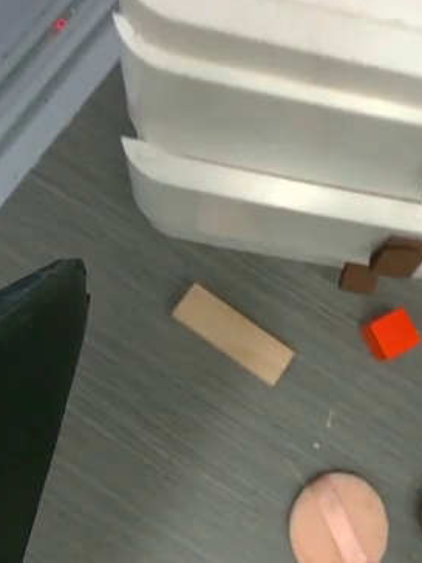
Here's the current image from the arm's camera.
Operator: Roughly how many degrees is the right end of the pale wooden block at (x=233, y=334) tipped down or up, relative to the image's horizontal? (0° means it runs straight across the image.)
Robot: Down by 35°.
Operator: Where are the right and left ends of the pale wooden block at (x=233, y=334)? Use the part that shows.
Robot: (x=284, y=370) and (x=182, y=298)
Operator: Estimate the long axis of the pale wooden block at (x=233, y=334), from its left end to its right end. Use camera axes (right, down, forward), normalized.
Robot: (0.81, 0.58, -0.07)
